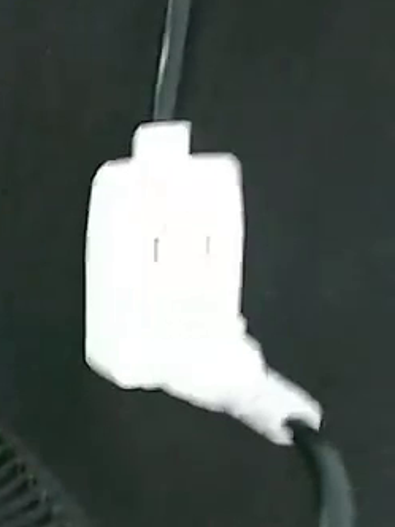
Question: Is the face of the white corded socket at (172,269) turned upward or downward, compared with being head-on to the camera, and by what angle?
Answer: 1 deg downward.

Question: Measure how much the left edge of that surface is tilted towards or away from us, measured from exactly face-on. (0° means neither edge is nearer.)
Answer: 21 deg towards us.

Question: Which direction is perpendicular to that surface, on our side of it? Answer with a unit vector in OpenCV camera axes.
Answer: x=0.39, y=0.01, z=-0.92

